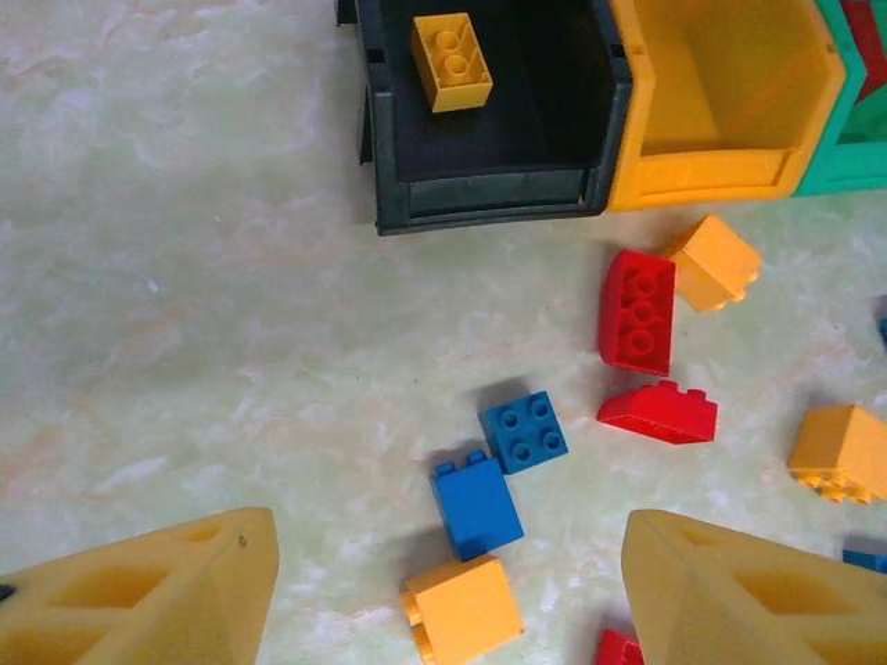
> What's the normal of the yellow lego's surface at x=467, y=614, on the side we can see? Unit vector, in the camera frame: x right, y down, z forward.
[0.18, -0.26, -0.95]
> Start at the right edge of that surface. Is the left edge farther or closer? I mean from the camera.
closer
